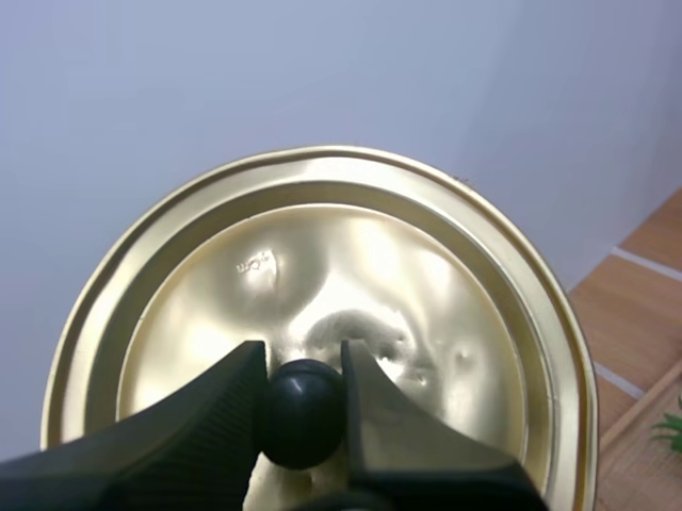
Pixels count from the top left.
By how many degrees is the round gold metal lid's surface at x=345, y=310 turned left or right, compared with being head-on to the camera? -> 5 deg left
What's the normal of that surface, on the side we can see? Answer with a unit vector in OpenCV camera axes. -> x=-0.09, y=-0.16, z=-0.98
